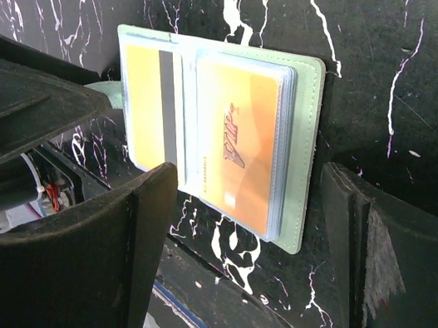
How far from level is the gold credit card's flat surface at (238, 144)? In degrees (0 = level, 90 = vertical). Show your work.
Normal (right, down, forward): [-0.72, 0.33, -0.61]
Up: [-0.70, 0.33, -0.63]
Result: 2 degrees

